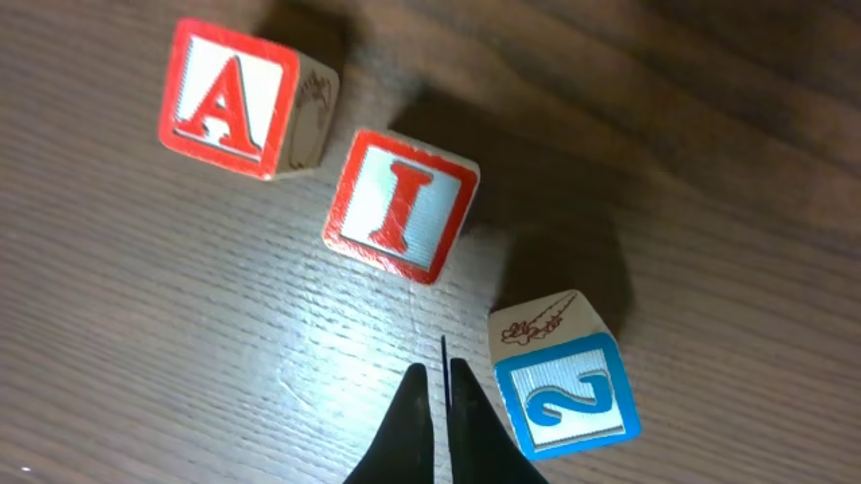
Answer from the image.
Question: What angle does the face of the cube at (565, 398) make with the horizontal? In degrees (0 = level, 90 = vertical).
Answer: 4°

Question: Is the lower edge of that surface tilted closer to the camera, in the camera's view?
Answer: No

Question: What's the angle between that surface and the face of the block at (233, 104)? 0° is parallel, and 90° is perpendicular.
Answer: 4°

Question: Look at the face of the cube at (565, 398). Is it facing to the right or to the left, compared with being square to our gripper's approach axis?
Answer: To the left

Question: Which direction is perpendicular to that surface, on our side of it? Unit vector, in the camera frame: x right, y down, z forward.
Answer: [-0.15, 0.24, -0.96]

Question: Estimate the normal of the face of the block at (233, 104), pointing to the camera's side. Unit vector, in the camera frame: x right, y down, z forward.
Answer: [-0.08, 0.21, -0.97]

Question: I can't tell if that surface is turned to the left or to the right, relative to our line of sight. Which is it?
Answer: To the left

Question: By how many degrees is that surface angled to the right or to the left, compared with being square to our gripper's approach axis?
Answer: 5° to the left

